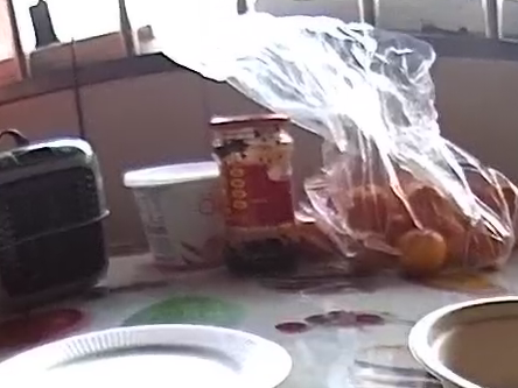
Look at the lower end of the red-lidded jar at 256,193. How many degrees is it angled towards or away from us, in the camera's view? away from us by 8 degrees
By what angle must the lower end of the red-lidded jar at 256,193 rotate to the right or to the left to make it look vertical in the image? turn it to the left by 5 degrees
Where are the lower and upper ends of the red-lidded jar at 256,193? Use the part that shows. 263,273 and 249,114
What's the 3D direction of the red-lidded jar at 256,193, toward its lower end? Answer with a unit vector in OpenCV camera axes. (0.07, 0.99, 0.14)
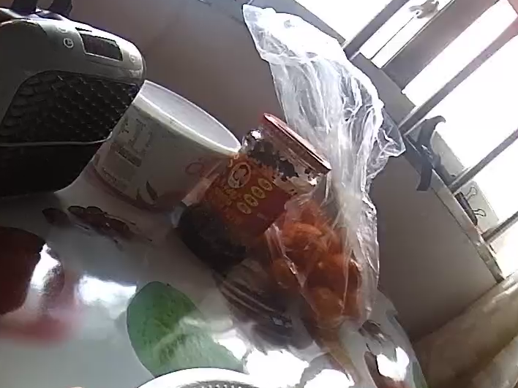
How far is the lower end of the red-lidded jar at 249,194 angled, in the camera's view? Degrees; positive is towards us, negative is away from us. -16
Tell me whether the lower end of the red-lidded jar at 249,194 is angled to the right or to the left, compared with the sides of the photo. to the left
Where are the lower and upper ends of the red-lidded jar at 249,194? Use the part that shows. 199,258 and 298,133
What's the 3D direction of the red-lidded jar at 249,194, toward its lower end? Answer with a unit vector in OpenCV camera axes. (-0.60, 0.76, 0.25)
